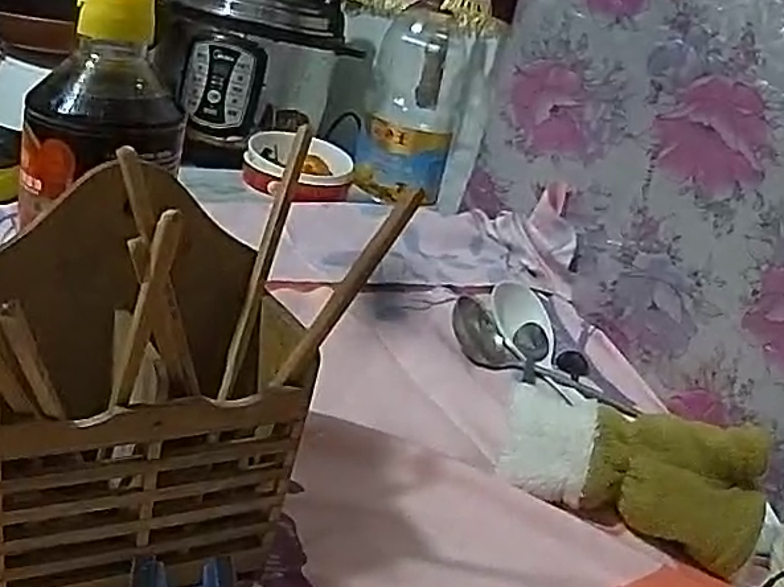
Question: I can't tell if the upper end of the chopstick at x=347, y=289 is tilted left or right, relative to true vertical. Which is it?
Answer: right

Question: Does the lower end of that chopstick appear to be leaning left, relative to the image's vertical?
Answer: yes

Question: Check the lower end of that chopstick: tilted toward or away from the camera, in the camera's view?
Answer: away

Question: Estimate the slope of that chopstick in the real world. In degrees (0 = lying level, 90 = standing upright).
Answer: 71 degrees

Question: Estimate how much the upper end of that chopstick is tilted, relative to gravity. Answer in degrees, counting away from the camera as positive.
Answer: -4

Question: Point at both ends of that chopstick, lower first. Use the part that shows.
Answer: x=275, y=390 and x=419, y=188

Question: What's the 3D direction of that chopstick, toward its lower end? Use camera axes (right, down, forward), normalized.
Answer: [-0.55, 0.72, 0.43]

